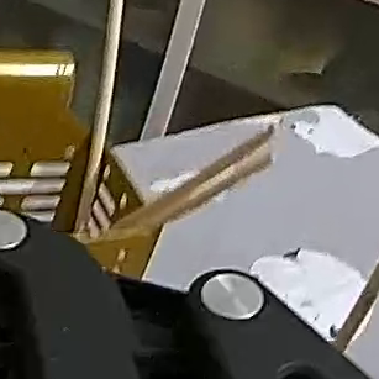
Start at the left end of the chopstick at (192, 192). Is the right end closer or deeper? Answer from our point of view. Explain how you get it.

Ends: right (284, 135); left (97, 244)
Axis, left to right (right, down, forward): (0.81, -0.46, -0.36)
Result: Closer

